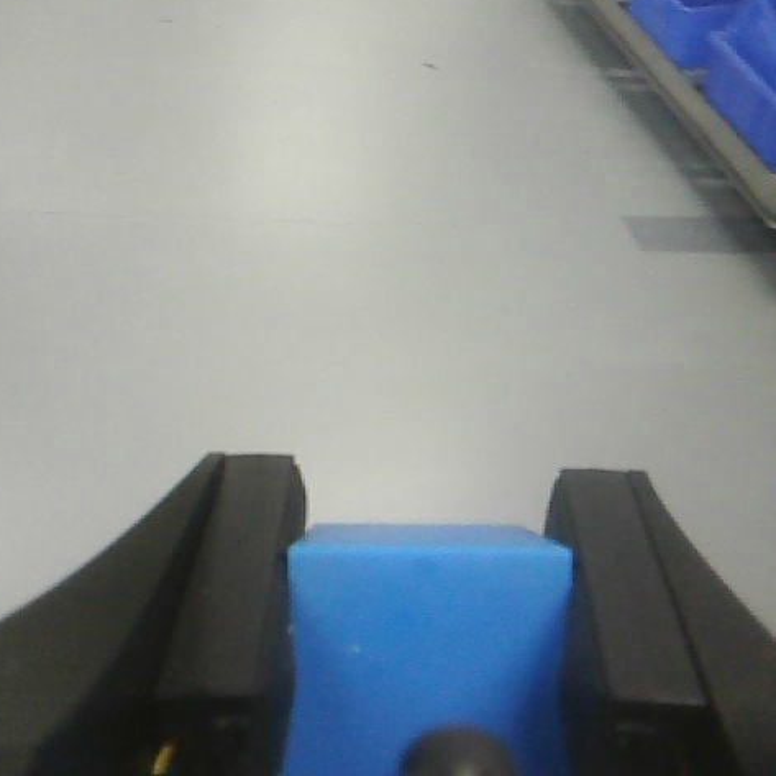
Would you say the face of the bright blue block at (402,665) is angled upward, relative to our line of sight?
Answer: No
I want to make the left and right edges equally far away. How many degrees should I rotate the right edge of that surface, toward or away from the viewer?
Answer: Turn it toward the viewer by 7 degrees
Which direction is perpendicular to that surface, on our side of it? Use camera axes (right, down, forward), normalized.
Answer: (0.09, 0.11, -0.99)
